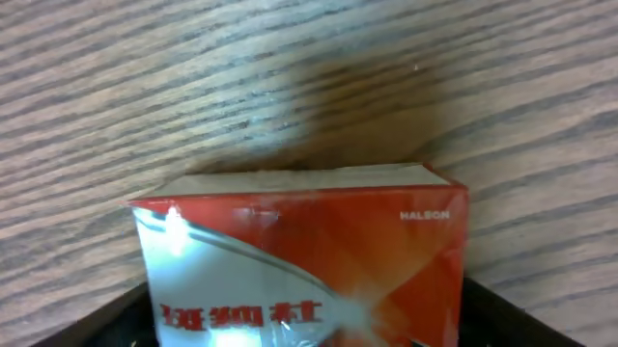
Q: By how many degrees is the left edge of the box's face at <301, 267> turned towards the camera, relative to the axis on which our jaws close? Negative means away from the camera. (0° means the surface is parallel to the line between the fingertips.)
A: -2
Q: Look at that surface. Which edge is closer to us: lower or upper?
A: Upper.
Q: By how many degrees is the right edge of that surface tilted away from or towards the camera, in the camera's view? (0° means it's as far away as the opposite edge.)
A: 3° towards.
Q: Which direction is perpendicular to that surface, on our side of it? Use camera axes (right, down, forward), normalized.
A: [-0.03, 0.20, -0.98]
